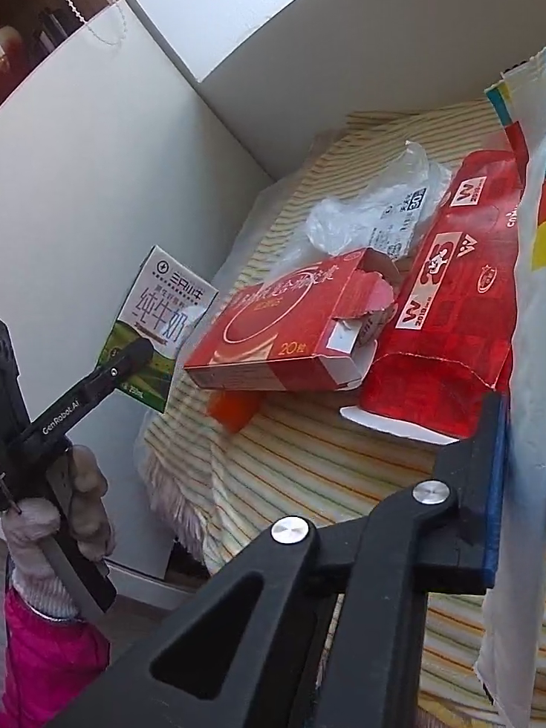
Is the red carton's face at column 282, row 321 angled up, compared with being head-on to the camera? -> Yes.
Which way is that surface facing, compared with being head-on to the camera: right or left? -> Left.
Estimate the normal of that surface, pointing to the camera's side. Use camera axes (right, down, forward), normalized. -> (-0.65, -0.59, -0.48)
